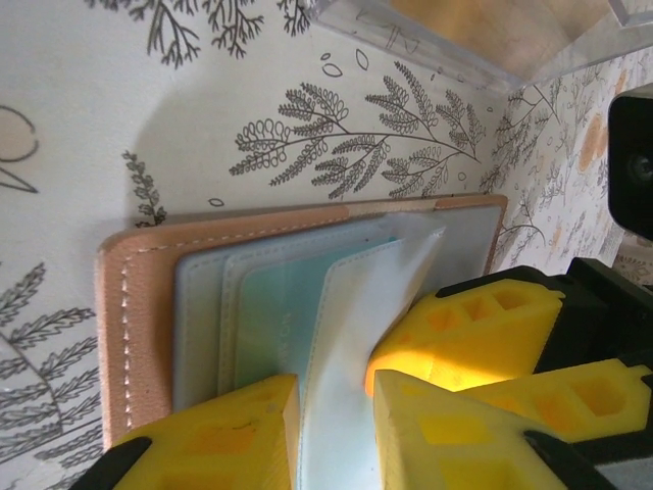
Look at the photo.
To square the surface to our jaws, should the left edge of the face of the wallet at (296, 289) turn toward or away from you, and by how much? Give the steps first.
Normal (right, down, forward): x=0.72, y=0.26, z=-0.65
Line between the fingertips: x=1.00, y=-0.02, z=-0.02
Result: Turn it away from me by 47°.

